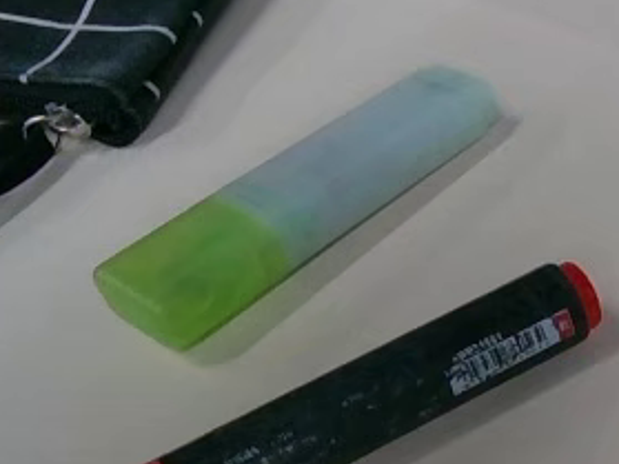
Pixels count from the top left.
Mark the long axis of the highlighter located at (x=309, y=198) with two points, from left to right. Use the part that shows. (x=126, y=323) and (x=486, y=79)
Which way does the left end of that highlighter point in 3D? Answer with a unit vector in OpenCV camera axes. x=-0.71, y=0.52, z=-0.47
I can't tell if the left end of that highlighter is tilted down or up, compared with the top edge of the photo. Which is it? down
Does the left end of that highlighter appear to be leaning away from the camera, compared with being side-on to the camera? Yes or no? no
